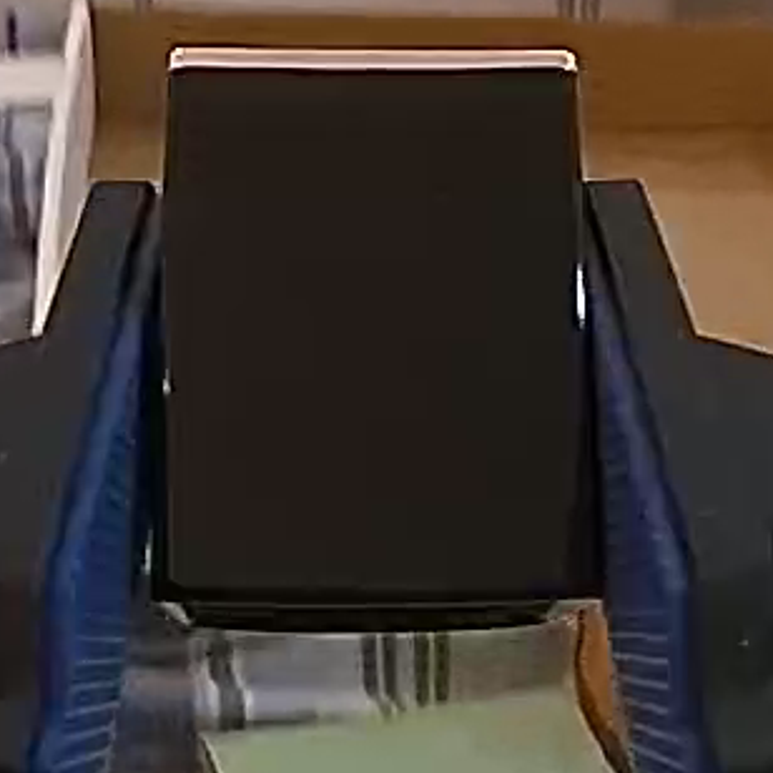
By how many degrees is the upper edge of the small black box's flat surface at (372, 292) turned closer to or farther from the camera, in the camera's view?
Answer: farther by 12 degrees
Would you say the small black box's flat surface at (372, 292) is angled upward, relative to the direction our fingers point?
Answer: yes
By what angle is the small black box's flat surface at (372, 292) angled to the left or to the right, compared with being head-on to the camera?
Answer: right by 1 degree
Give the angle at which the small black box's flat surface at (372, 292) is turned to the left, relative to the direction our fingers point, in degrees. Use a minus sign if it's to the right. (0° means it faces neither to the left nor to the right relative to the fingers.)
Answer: 0
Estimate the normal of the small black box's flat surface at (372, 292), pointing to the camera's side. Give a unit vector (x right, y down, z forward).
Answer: x=0.02, y=-0.15, z=-0.99
